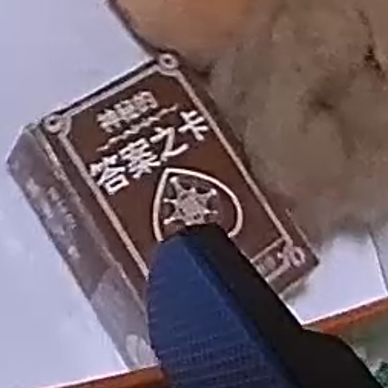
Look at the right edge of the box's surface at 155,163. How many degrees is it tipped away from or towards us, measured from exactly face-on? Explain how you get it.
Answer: Normal (right, down, forward): (0.30, -0.37, -0.88)
Result: 17° away
